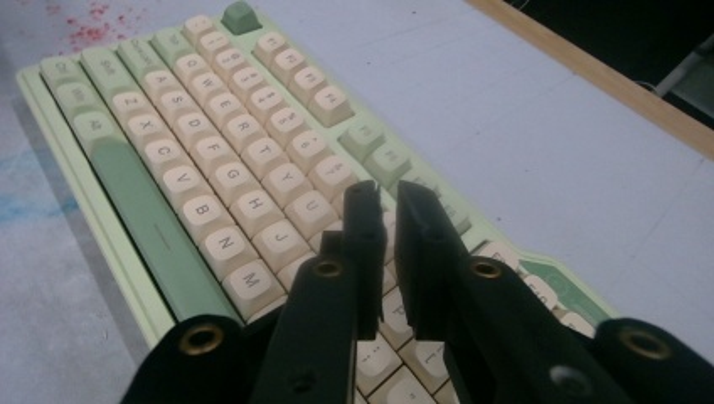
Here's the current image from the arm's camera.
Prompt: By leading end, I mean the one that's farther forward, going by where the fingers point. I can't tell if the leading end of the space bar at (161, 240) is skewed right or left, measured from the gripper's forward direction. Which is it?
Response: Left

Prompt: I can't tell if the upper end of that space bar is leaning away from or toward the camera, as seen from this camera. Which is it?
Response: Away

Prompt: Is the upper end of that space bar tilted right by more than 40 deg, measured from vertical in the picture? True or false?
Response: False

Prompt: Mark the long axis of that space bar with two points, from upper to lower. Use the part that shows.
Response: (101, 140) and (217, 333)

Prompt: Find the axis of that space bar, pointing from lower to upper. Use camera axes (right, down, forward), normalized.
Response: x=-0.64, y=-0.68, z=0.37

